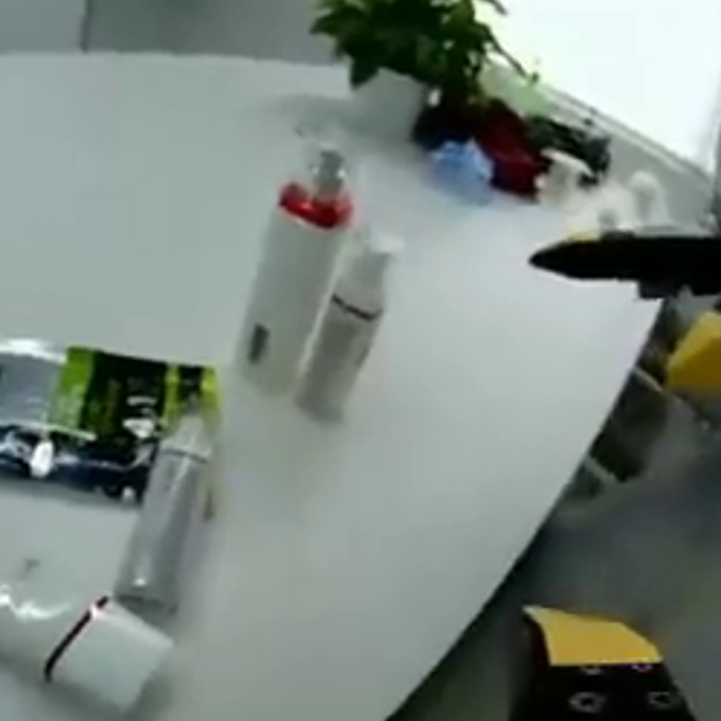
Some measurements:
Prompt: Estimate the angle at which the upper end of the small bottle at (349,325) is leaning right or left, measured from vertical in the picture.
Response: 21 degrees right

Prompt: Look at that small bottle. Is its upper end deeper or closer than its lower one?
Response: closer

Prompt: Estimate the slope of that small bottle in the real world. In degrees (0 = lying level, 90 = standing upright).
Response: 89 degrees

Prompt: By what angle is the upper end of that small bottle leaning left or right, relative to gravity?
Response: 0 degrees

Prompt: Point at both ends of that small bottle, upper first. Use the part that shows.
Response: (382,236) and (313,414)

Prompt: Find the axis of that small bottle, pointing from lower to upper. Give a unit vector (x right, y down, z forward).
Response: (0.34, -0.78, -0.52)

